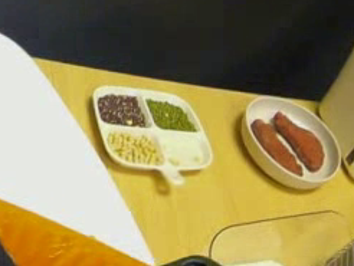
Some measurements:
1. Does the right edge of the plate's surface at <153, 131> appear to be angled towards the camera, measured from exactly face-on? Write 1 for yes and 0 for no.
0
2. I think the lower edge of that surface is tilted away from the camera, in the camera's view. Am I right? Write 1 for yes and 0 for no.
0
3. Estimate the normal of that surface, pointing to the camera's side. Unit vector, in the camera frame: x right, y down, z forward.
[0.42, -0.70, -0.57]
